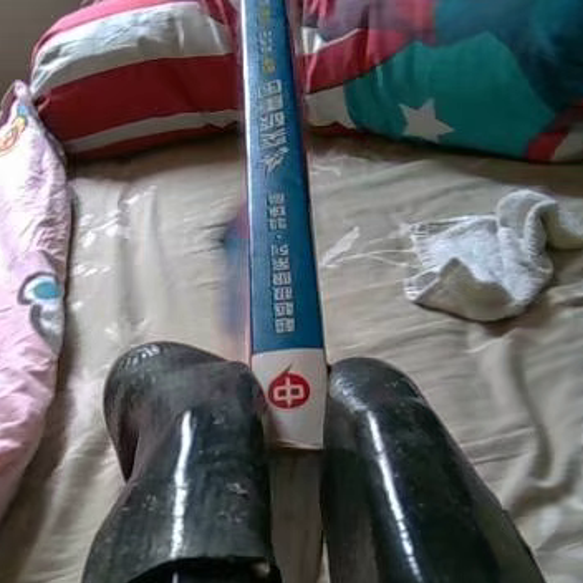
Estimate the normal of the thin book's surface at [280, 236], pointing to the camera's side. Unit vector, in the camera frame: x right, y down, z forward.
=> x=-0.10, y=-0.65, z=-0.75
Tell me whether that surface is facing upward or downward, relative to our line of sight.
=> Upward
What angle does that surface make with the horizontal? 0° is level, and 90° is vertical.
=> 13 degrees
